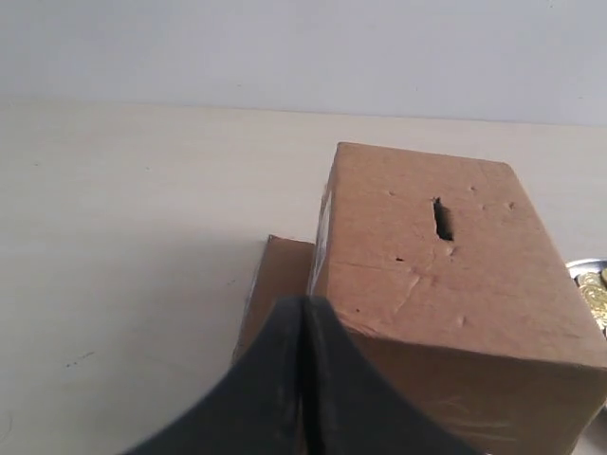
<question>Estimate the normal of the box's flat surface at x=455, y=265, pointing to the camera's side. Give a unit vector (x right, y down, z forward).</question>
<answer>[0.09, -0.79, -0.60]</answer>
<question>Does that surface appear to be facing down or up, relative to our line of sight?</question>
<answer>Up.</answer>
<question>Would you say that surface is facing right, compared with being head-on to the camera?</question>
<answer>Yes.</answer>
